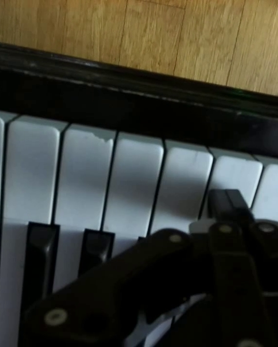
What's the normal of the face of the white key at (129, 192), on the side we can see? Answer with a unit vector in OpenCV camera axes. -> (0.01, 0.31, -0.95)
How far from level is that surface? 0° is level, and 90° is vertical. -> 0°
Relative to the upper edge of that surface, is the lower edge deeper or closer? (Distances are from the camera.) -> Deeper
